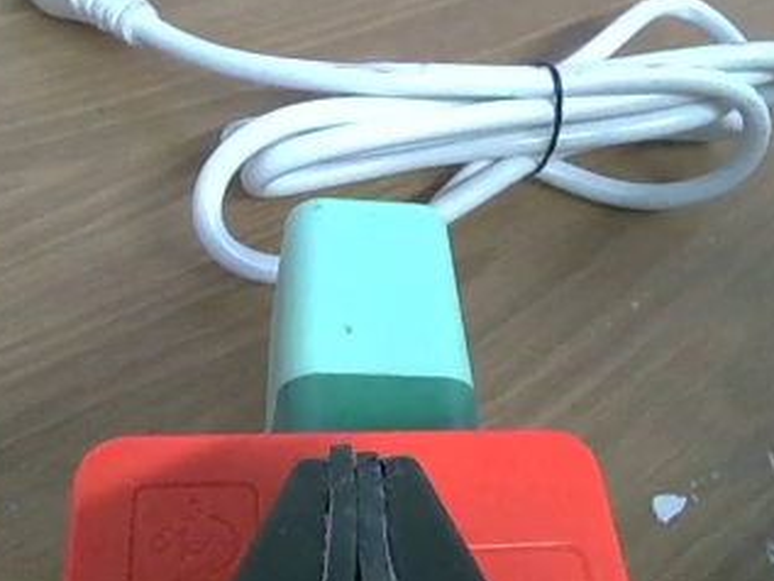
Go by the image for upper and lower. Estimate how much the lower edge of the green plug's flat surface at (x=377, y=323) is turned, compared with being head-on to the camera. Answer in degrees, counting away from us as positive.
-36

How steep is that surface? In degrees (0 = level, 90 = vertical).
4°

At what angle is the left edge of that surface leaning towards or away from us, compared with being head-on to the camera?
Towards us by 15°

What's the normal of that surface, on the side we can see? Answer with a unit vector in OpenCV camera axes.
x=0.22, y=-0.60, z=-0.77

